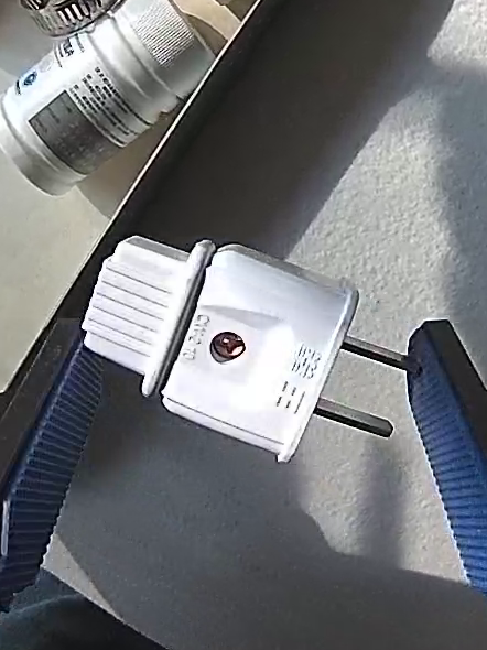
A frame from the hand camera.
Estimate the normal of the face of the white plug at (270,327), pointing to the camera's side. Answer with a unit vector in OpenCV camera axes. x=-0.21, y=0.19, z=-0.96
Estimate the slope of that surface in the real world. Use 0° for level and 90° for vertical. 5°
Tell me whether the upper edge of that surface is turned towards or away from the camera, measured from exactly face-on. towards
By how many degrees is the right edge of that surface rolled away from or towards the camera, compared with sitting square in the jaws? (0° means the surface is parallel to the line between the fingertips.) towards by 11°
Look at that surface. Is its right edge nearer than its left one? yes
